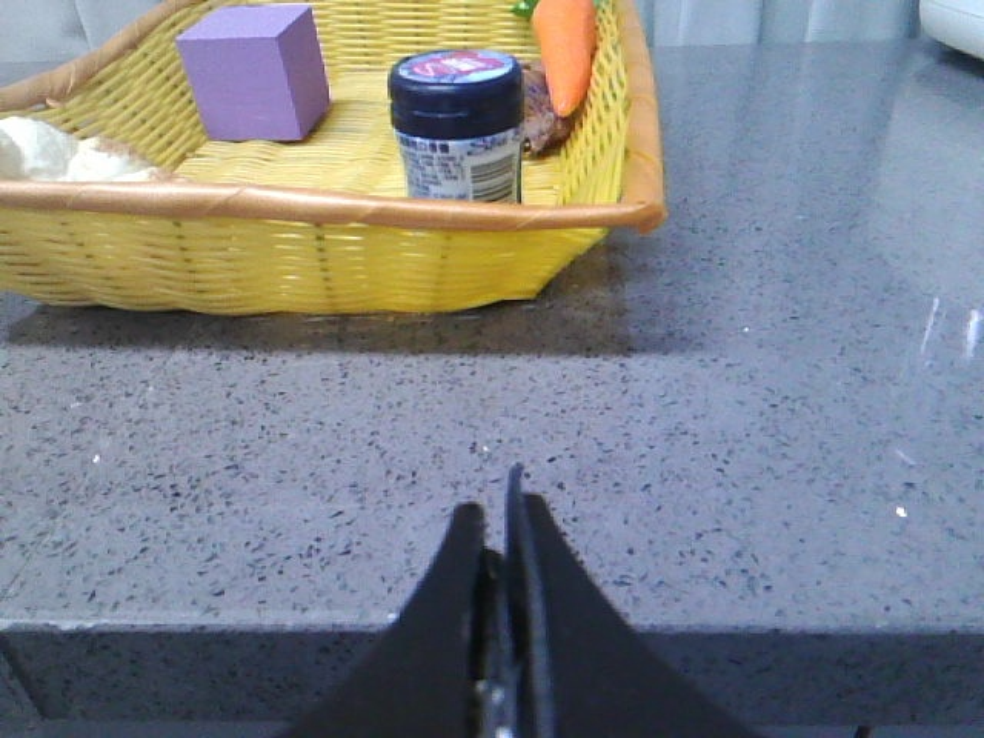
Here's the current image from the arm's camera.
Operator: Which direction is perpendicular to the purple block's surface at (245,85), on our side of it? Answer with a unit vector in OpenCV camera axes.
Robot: x=-0.12, y=0.67, z=-0.74
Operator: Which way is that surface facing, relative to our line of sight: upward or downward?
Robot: down
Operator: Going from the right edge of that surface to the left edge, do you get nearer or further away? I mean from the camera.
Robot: further away
